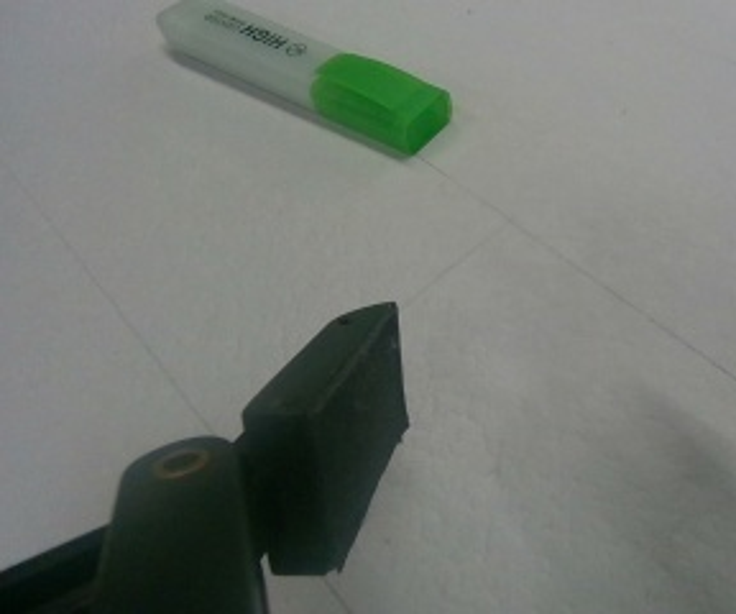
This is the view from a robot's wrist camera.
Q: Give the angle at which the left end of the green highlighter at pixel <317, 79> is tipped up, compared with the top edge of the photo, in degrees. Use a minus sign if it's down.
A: 20
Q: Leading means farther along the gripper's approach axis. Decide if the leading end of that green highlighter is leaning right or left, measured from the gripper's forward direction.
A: left
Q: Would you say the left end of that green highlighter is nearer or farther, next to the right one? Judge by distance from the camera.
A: farther
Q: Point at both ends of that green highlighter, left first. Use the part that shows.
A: <156, 20> and <447, 126>
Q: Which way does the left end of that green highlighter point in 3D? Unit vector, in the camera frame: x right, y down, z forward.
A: (-0.75, -0.40, 0.53)
